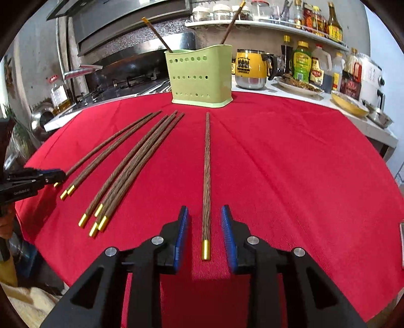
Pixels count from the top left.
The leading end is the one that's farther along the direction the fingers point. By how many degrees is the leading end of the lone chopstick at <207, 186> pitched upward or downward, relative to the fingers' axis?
30° up.

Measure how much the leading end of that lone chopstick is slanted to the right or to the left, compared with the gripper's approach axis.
2° right.

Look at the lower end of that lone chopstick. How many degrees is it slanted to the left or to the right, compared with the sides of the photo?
1° left.

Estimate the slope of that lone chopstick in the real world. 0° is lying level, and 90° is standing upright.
0°.

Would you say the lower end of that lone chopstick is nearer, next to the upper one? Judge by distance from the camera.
Yes.

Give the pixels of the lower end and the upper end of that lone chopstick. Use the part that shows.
<205, 260> and <207, 112>

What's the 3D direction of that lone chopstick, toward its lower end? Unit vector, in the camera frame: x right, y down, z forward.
(-0.03, 0.67, -0.74)

